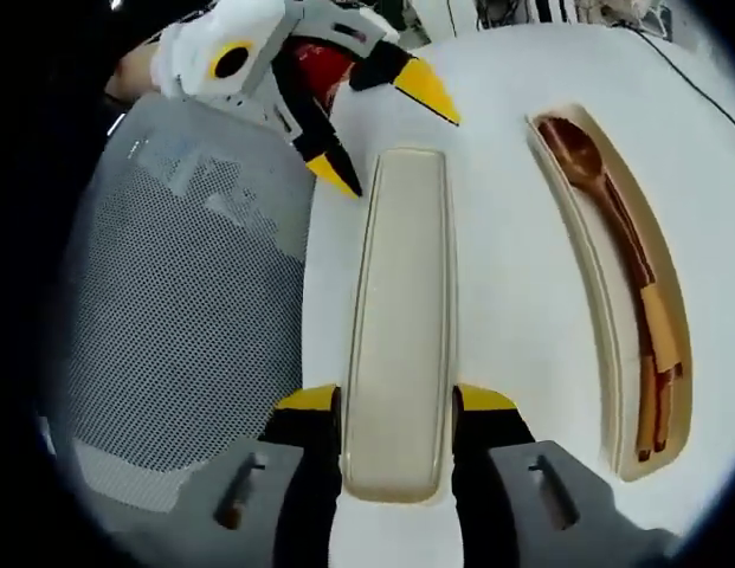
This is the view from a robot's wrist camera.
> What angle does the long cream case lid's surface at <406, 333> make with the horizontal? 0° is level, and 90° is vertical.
25°
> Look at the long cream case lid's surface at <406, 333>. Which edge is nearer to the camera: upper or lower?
the lower edge
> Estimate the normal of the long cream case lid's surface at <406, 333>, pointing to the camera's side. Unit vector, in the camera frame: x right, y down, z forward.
(-0.14, -0.33, -0.93)
